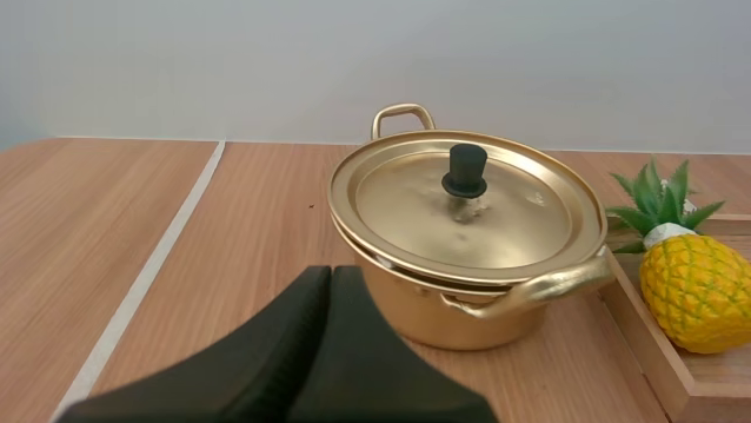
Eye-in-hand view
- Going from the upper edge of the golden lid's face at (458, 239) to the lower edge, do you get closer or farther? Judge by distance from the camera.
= Closer.
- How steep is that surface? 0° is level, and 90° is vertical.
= 2 degrees.
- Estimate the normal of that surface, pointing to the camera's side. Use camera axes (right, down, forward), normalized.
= x=0.02, y=-0.83, z=-0.56
